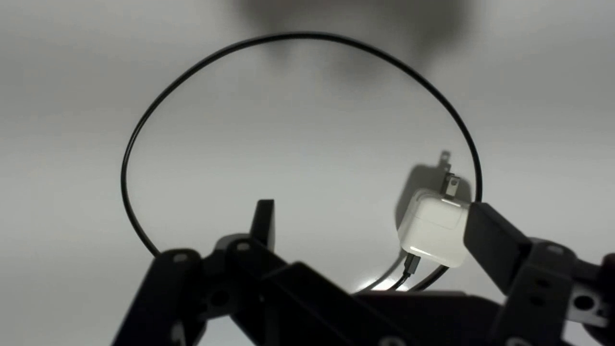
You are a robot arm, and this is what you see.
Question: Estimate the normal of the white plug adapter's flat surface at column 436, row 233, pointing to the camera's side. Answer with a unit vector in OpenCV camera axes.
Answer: (-0.13, 0.18, -0.97)

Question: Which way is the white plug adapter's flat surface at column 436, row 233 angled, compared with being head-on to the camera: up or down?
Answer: Down

